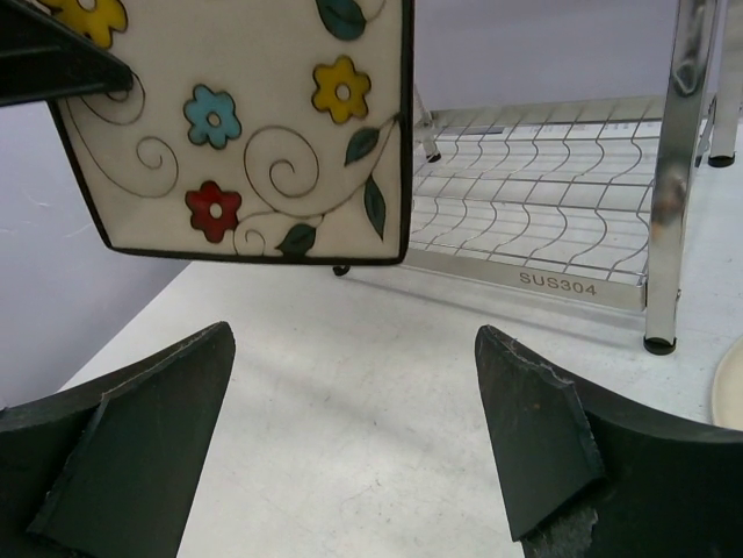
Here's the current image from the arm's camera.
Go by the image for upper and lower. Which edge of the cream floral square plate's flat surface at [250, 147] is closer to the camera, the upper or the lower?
Upper
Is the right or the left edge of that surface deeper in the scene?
Left
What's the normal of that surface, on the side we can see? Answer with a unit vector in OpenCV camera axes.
(-0.18, 0.46, -0.87)
